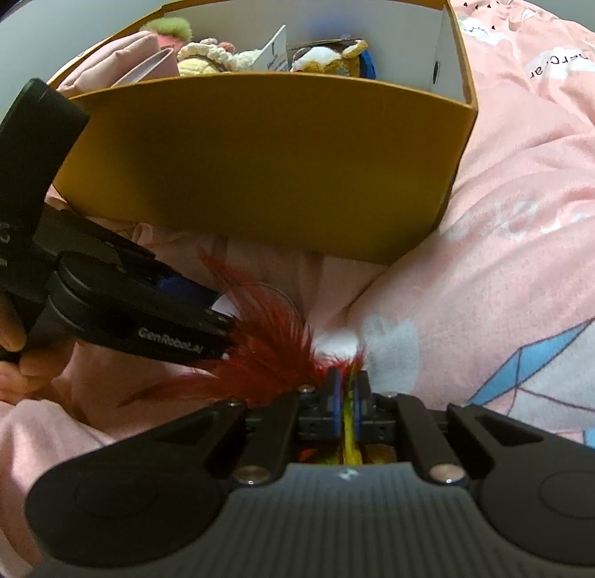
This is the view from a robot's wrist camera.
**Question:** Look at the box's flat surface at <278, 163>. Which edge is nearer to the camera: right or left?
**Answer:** right

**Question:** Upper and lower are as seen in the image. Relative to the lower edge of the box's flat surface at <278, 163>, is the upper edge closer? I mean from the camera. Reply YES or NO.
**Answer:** YES

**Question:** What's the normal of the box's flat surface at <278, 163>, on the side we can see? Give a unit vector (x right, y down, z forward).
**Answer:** (-0.26, 0.87, -0.41)

